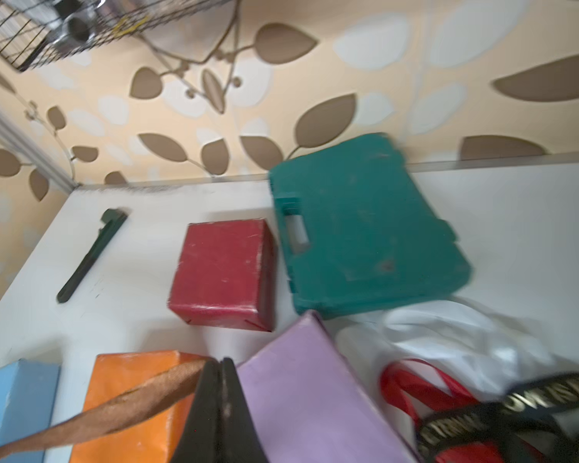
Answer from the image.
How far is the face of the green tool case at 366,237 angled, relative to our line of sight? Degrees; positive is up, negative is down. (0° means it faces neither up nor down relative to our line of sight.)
32
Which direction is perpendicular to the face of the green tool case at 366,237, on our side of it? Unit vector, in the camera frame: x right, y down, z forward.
[-0.18, -0.54, -0.82]
